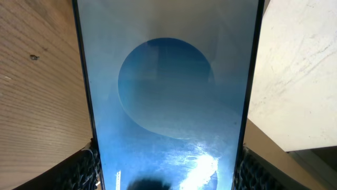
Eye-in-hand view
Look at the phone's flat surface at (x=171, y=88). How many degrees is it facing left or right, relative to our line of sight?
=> Left by 1°.
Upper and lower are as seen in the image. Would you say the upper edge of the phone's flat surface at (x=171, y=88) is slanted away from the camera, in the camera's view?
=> No.
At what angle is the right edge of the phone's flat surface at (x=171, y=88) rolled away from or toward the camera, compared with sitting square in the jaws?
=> Toward by 2°.
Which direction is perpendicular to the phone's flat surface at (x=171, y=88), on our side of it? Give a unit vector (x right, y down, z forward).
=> [-0.04, 0.30, -0.95]
